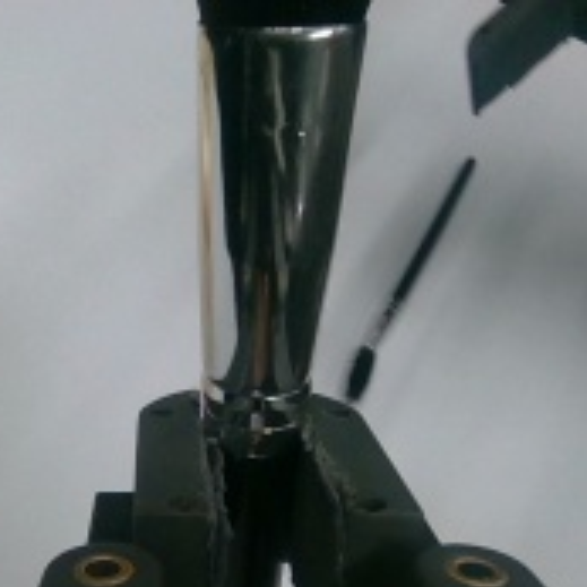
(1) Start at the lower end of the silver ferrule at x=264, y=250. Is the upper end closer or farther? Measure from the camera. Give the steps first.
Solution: Ends: upper x=281, y=22; lower x=248, y=453
Axis, lower to upper (right, down, forward): (0.09, -0.90, -0.43)
Result: closer
